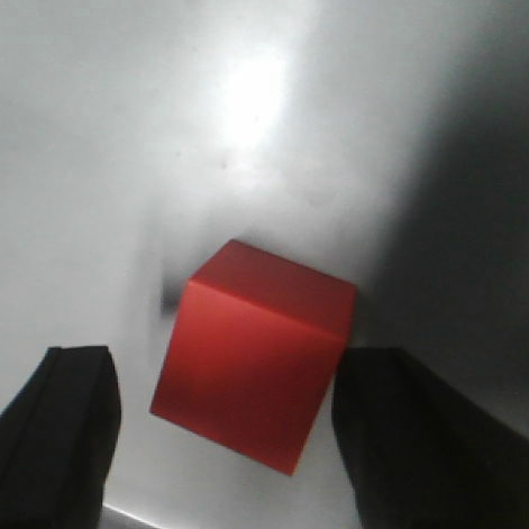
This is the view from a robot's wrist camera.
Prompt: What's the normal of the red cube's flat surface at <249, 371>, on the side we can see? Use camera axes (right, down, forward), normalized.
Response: [-0.21, 0.22, -0.95]

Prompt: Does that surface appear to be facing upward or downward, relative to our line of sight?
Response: downward

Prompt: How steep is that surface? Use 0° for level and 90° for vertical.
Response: 5°

